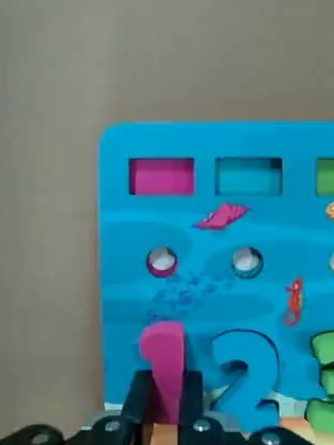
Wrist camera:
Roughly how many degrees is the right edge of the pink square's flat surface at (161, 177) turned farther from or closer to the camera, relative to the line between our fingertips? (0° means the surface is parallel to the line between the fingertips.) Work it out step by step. Normal (right, down, forward): [-0.11, 0.03, -0.99]
Line between the fingertips: [1.00, -0.01, -0.08]
Result: 2 deg closer.
